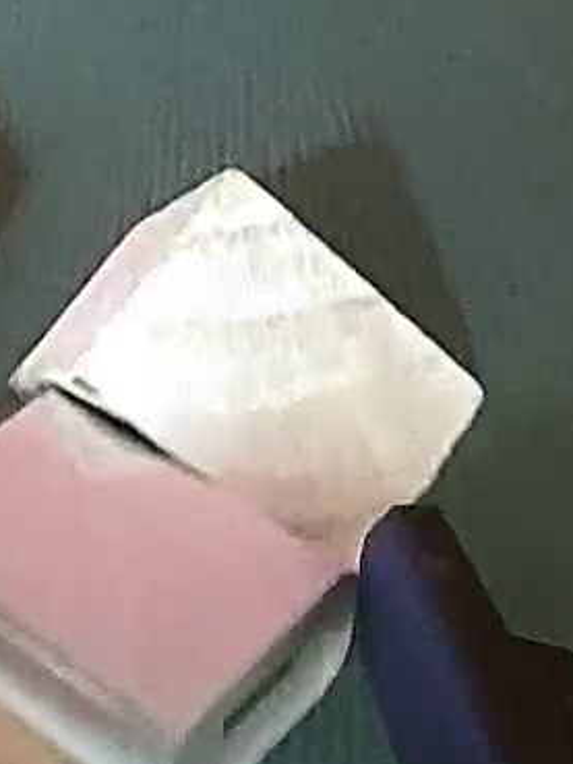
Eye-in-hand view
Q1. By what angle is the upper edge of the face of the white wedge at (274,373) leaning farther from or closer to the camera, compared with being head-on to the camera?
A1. farther by 2°

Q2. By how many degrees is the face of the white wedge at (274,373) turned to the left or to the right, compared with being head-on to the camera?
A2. right by 19°

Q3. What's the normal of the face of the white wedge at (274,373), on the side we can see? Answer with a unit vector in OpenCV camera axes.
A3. x=0.34, y=-0.02, z=-0.94

